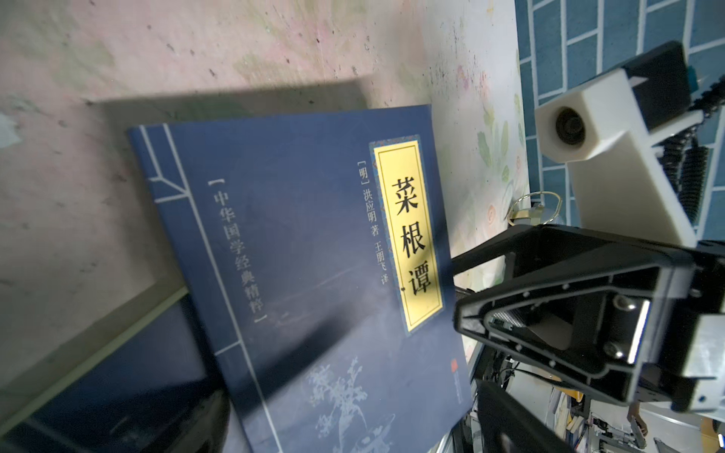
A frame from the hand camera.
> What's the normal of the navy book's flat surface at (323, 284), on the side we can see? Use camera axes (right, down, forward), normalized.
x=0.60, y=-0.04, z=-0.80
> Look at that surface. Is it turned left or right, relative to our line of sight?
Right.
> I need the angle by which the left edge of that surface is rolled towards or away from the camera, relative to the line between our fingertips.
34° towards.
